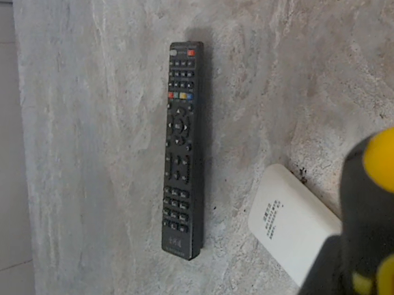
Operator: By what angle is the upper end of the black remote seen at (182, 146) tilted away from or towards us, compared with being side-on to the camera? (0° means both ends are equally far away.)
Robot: 8° towards
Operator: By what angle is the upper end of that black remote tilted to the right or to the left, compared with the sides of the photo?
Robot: 1° right
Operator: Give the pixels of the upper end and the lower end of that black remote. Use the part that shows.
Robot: (184, 41) and (180, 262)
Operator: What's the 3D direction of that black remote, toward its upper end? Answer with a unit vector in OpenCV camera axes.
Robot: [-0.04, -0.99, -0.14]
